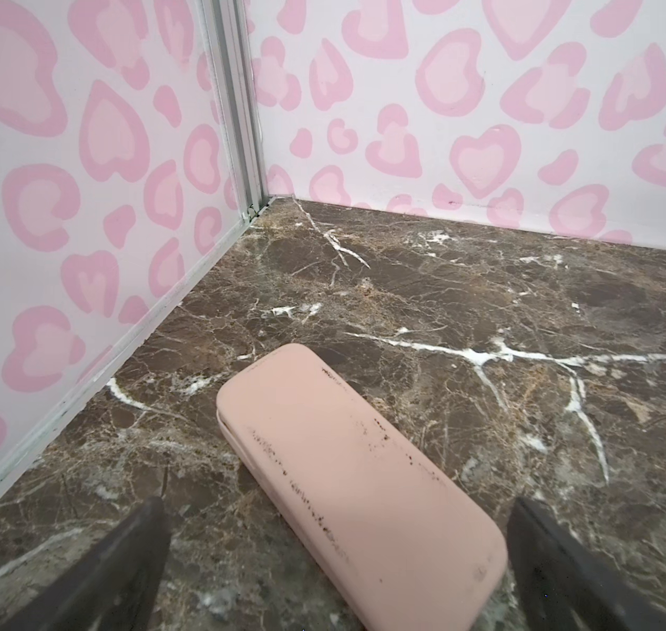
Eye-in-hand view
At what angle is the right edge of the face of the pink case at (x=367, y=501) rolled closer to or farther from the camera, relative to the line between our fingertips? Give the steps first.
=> Normal (right, down, forward): [0.00, -0.75, -0.66]
Line between the fingertips: [1.00, 0.00, 0.01]
Result: 0 degrees
